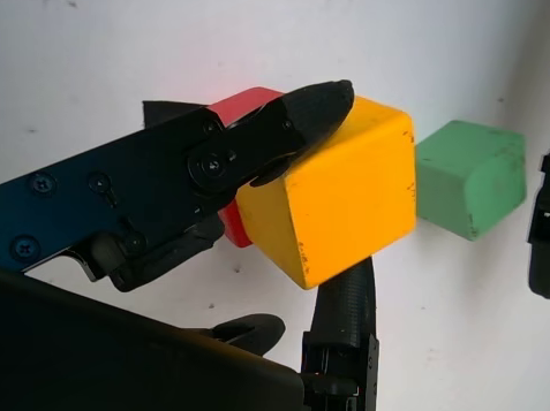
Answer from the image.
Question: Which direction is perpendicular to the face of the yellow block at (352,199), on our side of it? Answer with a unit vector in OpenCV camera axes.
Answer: [0.49, 0.30, -0.82]

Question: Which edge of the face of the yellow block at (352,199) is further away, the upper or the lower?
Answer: Lower.

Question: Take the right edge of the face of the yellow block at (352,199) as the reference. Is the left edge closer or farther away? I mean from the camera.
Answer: Closer.

